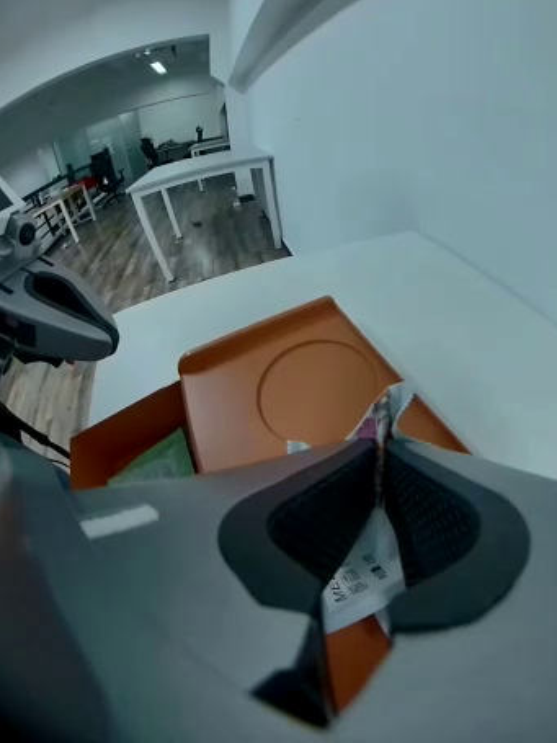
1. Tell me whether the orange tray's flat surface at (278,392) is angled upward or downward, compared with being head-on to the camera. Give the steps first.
Normal (right, down, forward): (-0.25, -0.55, -0.80)
Result: upward
